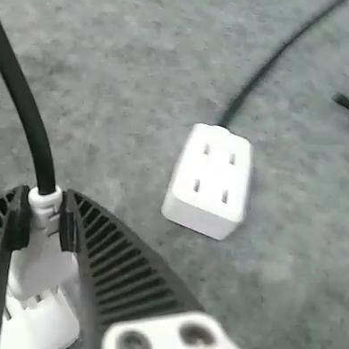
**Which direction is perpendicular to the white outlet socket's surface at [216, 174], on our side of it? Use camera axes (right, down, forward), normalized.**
x=0.25, y=-0.55, z=-0.80

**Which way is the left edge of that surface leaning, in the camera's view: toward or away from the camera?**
Toward.

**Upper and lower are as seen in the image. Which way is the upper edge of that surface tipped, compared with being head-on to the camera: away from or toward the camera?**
Away.

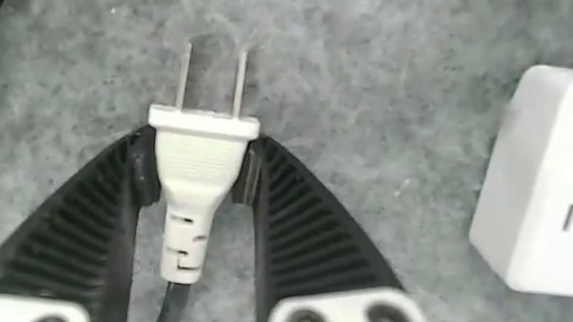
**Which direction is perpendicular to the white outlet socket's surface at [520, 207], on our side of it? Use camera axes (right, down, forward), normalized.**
x=-0.94, y=0.01, z=-0.35

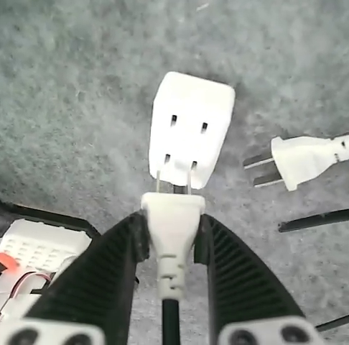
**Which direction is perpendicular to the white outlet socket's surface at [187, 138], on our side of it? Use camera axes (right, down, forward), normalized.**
x=-0.22, y=0.58, z=-0.78

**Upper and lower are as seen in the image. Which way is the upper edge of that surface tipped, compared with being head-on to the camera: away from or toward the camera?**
Toward.

